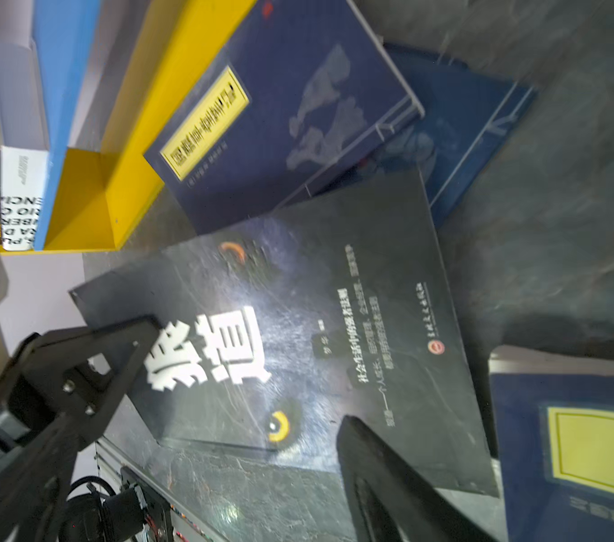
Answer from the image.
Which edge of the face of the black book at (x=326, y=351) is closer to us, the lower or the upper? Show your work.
Normal (right, down, forward): (-0.19, 0.17, -0.97)
Result: The upper edge.
